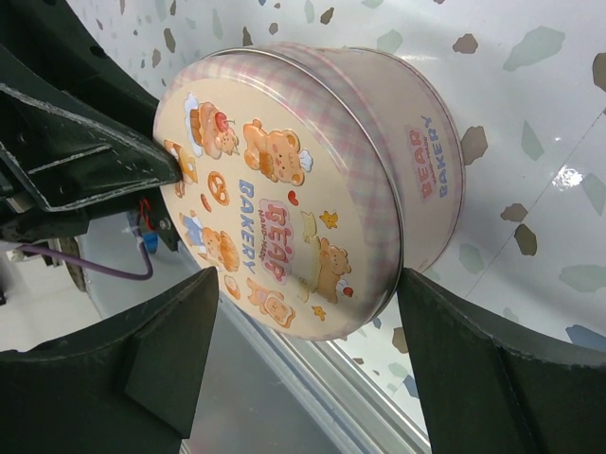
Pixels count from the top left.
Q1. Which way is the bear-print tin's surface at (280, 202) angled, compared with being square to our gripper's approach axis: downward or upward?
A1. Up

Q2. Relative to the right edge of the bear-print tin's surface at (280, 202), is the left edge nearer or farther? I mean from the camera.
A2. Farther

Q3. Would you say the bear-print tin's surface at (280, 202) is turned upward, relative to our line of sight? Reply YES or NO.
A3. NO

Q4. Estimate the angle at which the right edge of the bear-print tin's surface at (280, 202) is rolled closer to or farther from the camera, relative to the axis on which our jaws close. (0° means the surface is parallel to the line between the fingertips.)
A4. 38 degrees closer

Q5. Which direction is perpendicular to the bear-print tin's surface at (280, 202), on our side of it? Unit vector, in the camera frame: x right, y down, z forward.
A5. x=-0.64, y=0.41, z=-0.66

